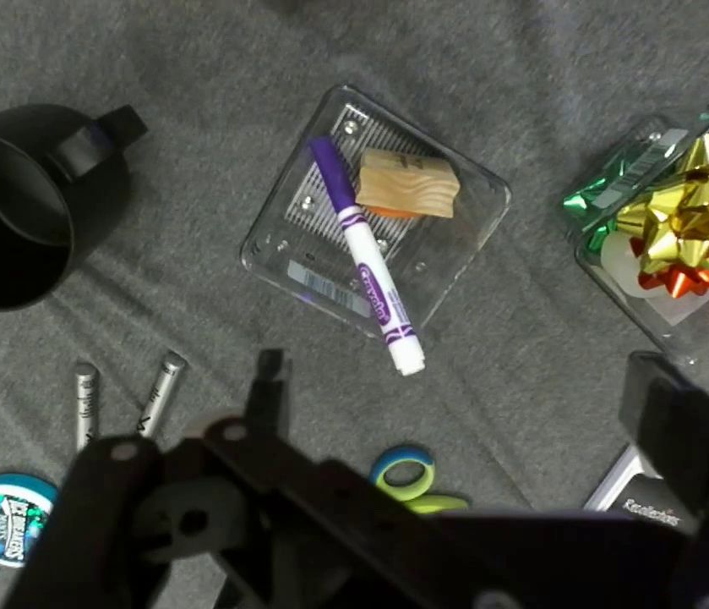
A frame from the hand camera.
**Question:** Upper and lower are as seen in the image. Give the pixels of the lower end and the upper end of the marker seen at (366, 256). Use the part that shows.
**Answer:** (413, 373) and (318, 136)

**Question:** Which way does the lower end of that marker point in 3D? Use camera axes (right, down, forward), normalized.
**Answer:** x=0.34, y=0.90, z=-0.28

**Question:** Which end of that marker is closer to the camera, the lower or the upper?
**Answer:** Lower.

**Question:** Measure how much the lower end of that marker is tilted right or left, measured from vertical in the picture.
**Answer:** 22 degrees right.

